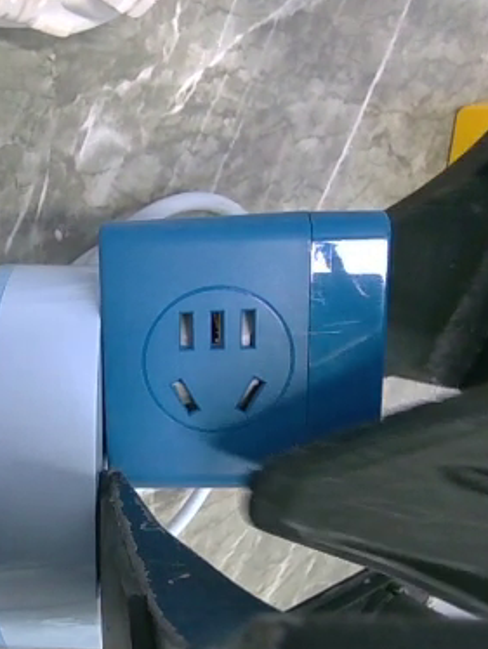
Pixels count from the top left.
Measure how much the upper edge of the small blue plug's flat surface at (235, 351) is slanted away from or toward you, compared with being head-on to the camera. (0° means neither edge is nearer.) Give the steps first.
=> Normal (right, down, forward): (0.14, 0.09, -0.99)
Result: toward me by 8 degrees
